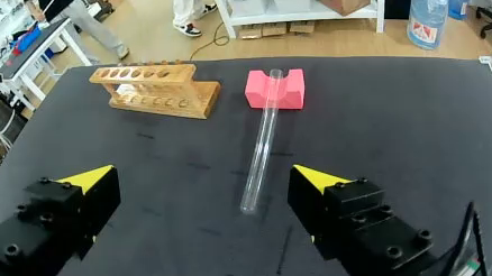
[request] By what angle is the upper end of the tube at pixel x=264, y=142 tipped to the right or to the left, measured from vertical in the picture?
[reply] to the right by 12 degrees
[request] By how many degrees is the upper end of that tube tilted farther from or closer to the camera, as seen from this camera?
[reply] farther from the camera by 20 degrees
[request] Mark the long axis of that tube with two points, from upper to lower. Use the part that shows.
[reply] x=277, y=69 and x=246, y=214
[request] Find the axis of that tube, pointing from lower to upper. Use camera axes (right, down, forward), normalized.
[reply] (0.22, -0.92, 0.32)
